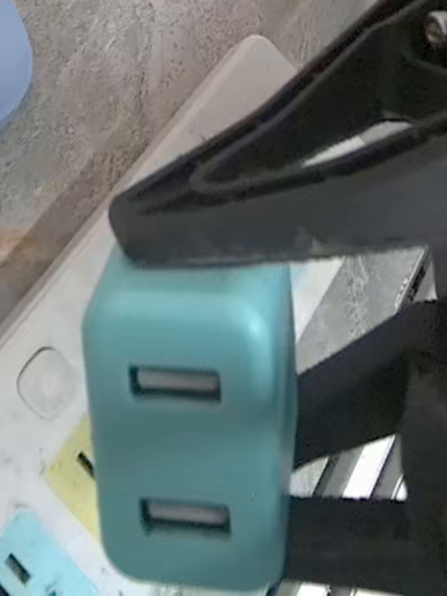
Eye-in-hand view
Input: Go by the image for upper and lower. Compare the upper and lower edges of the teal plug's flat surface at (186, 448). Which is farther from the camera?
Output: Lower.
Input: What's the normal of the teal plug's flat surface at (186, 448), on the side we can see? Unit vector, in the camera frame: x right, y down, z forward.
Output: [-0.06, 0.54, -0.84]
